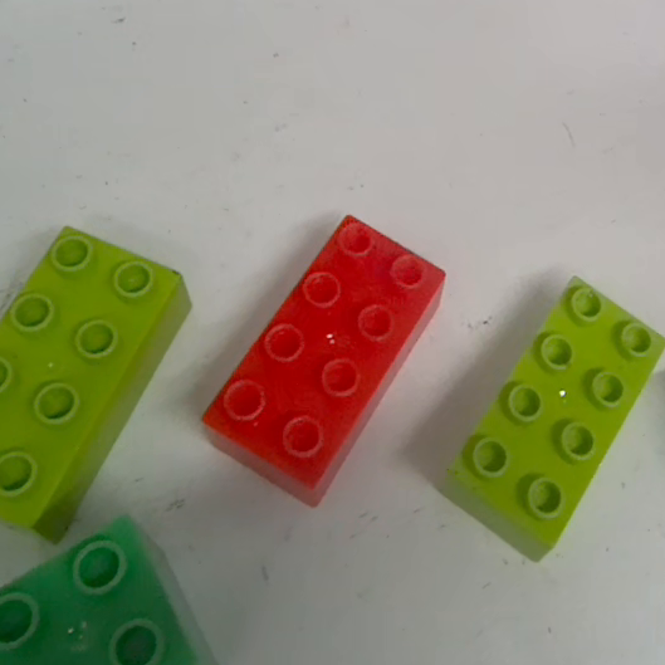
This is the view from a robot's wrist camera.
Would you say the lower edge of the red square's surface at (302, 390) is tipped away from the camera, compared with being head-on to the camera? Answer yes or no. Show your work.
Normal (right, down, forward): [-0.01, -0.39, -0.92]
Result: No
